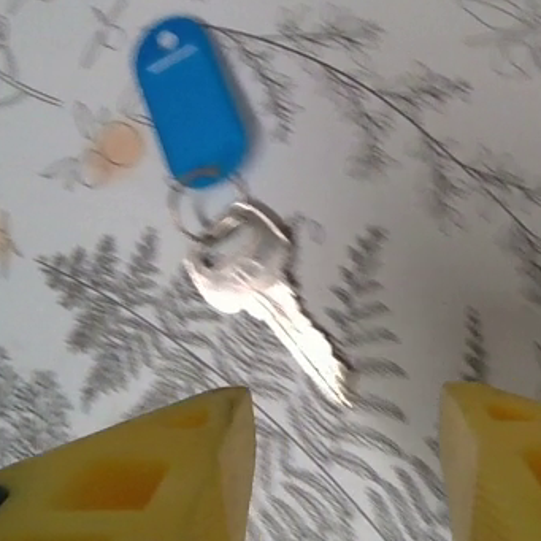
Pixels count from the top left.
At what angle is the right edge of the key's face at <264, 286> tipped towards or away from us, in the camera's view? towards by 17 deg
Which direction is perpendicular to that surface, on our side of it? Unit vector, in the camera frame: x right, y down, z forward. (-0.28, -0.01, -0.96)
